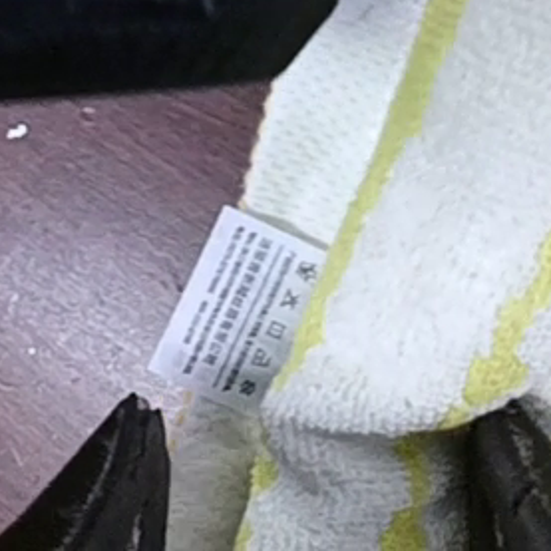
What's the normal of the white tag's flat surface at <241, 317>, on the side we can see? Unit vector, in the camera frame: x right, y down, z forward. [-0.30, 0.10, -0.95]
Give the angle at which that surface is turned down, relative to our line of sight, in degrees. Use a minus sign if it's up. 10
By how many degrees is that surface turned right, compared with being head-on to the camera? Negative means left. -20
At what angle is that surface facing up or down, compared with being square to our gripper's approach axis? up by 35°
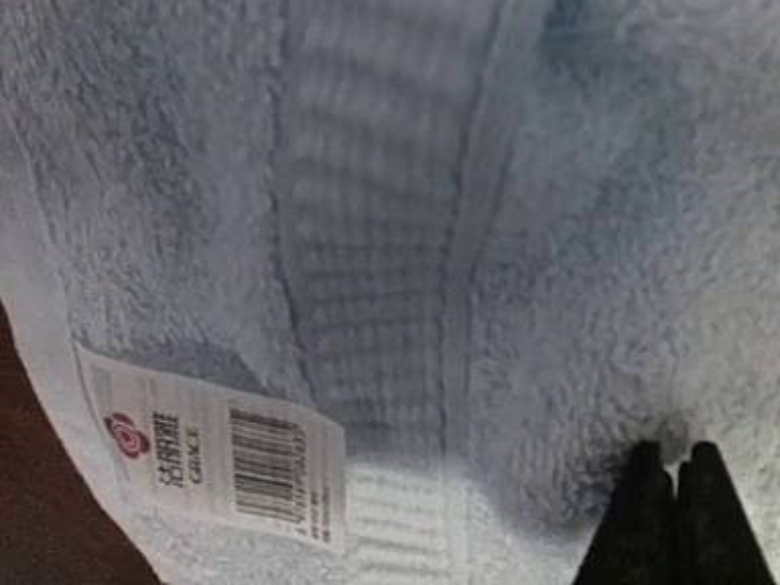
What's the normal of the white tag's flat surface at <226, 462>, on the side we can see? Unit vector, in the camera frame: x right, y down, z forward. [-0.11, 0.41, -0.90]
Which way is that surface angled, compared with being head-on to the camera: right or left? left
